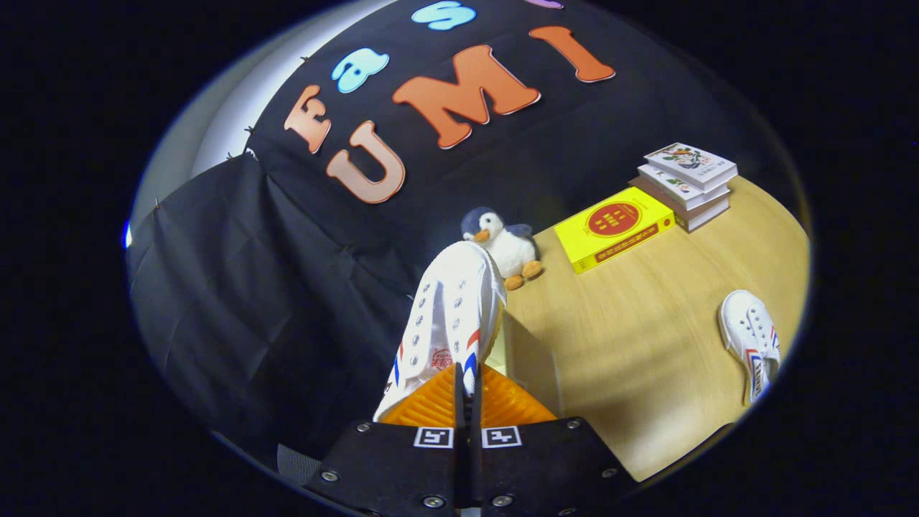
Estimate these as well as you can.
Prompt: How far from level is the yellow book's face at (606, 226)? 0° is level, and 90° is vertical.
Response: 1 deg

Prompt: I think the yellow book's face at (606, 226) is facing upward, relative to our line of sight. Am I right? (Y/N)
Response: Y

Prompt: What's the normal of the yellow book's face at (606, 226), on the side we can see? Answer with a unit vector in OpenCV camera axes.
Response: (-0.62, -0.68, -0.40)

